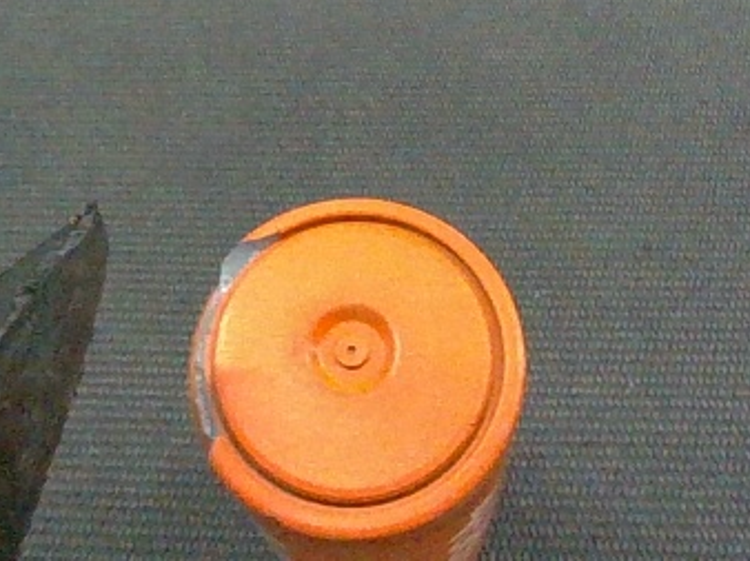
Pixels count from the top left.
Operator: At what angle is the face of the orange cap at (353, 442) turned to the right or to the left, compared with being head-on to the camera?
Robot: left by 1 deg
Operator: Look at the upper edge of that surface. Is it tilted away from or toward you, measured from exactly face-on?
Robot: away
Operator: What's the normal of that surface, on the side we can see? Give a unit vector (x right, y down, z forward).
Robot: [0.00, -0.42, -0.91]
